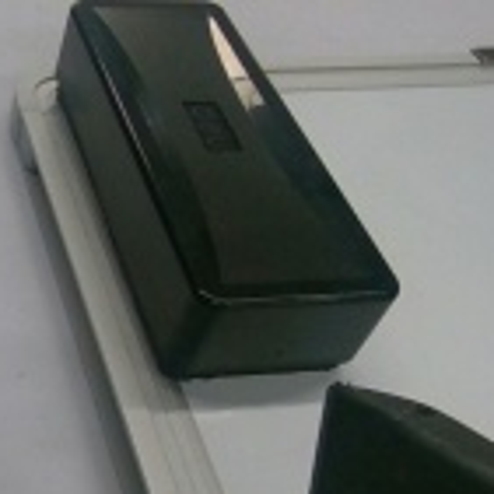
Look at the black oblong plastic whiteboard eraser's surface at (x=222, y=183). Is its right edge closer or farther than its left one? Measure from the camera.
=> Farther.
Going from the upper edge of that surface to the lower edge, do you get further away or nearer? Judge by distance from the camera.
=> Nearer.
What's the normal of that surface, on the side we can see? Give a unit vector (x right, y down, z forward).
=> x=0.32, y=-0.72, z=-0.62
